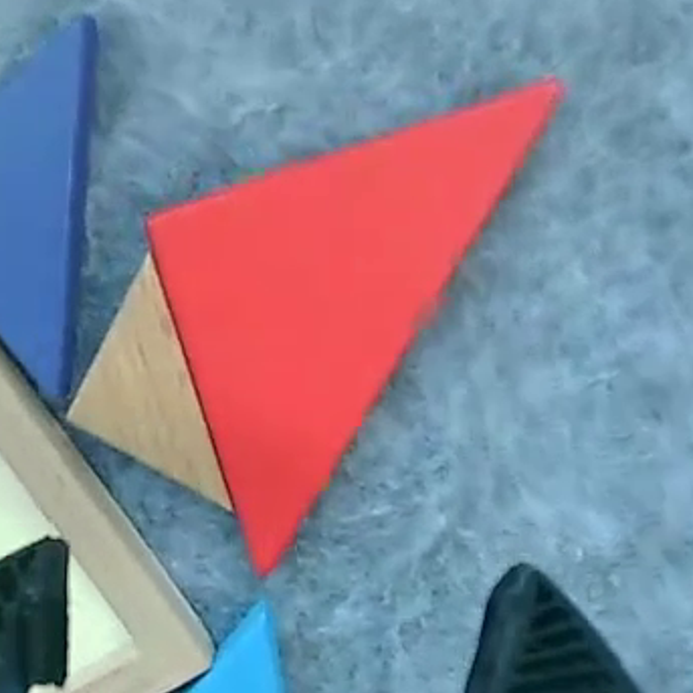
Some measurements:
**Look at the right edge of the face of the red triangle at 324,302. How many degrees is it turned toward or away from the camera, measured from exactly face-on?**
2 degrees toward the camera

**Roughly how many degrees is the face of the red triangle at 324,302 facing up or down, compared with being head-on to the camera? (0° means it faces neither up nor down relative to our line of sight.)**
7 degrees down

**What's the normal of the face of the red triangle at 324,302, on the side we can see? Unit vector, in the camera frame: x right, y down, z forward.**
(-0.01, 0.18, -0.98)

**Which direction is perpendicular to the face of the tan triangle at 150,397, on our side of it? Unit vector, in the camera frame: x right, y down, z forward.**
(-0.01, 0.21, -0.98)

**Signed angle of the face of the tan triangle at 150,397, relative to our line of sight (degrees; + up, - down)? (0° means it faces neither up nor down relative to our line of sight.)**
-16

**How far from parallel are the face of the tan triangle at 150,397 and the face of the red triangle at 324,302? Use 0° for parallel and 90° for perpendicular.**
2 degrees

